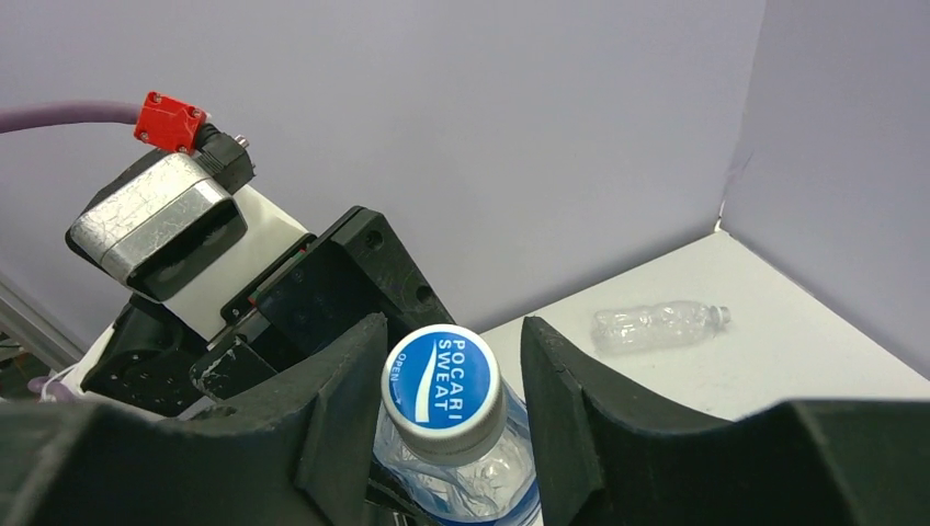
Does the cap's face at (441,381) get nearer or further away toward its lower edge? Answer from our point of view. nearer
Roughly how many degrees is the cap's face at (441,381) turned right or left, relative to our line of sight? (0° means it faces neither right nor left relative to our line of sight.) left by 7°
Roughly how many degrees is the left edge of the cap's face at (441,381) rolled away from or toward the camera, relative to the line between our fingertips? away by 5°
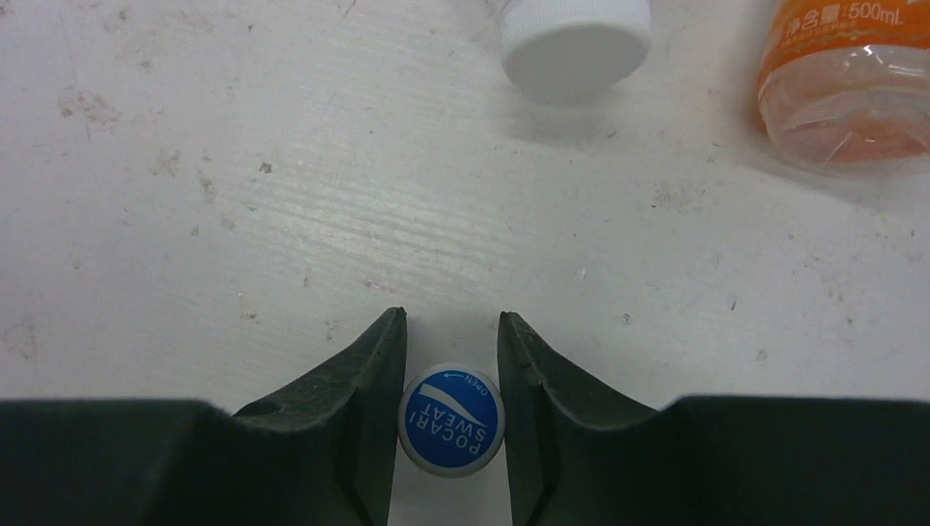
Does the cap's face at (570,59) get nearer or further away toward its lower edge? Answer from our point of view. further away
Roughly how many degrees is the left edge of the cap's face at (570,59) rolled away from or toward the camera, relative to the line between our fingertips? toward by 2°
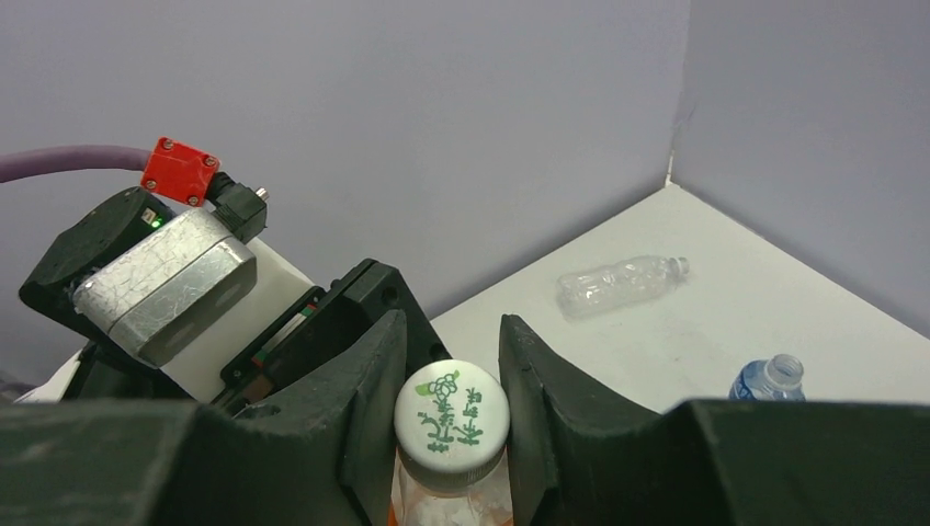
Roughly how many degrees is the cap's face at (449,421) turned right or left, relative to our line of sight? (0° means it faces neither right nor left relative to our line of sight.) left by 3°
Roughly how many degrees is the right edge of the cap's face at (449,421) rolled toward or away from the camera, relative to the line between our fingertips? toward by 2°
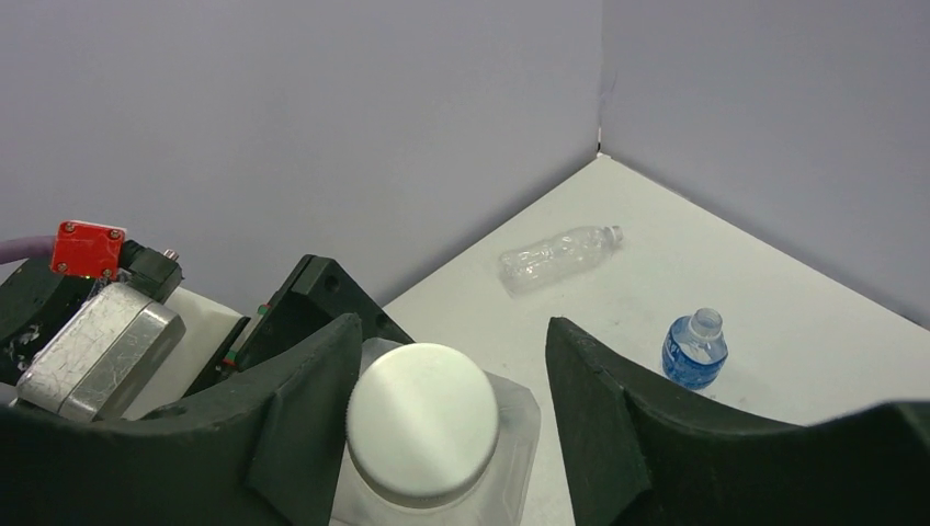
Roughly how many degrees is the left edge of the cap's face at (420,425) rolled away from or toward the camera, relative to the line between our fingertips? toward by 5°
